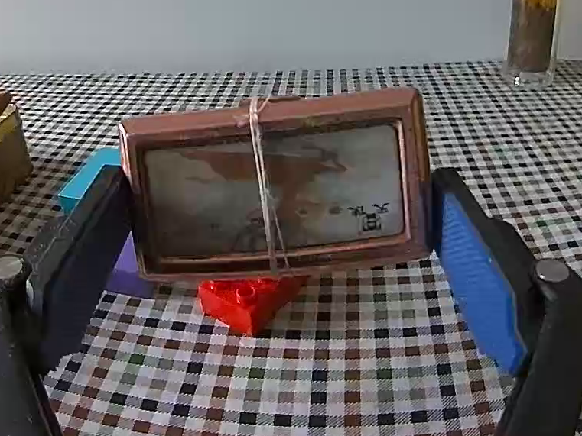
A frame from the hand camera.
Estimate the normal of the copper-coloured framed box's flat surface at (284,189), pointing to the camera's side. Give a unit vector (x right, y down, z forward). [-0.05, 0.28, -0.96]
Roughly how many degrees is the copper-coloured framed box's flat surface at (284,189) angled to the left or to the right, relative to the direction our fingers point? to the left by 5°
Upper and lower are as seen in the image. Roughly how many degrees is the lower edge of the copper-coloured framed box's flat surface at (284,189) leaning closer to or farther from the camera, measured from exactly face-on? farther from the camera by 13°
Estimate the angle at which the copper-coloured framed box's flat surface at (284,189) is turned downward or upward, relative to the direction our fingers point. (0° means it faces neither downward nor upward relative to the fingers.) upward by 19°
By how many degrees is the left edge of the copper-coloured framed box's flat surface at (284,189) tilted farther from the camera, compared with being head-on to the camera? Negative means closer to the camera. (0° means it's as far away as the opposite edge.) 4
